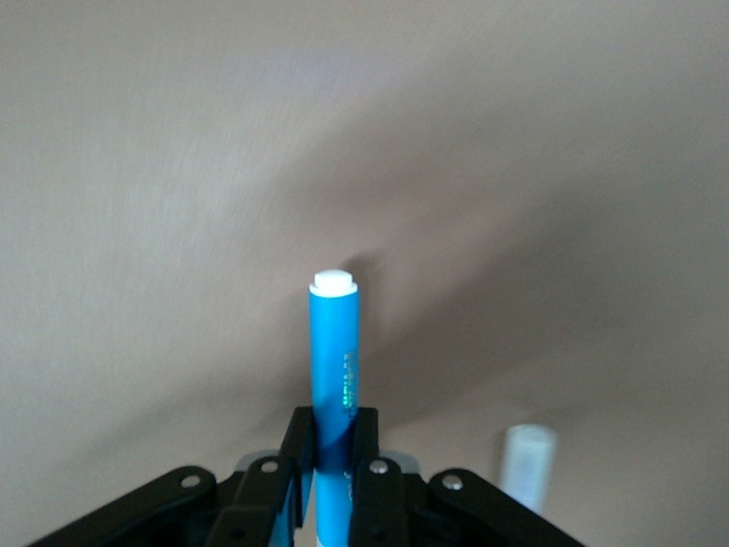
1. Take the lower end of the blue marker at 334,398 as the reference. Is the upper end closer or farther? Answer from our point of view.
Closer
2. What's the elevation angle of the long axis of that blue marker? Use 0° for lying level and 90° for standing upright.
4°
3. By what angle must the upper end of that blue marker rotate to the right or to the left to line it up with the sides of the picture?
Turn it left by 1°
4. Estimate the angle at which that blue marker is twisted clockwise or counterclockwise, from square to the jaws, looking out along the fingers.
CW by 2°
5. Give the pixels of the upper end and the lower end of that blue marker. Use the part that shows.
336,270 and 332,546
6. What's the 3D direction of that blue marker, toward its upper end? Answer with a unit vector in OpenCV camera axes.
x=0.03, y=-0.96, z=-0.27
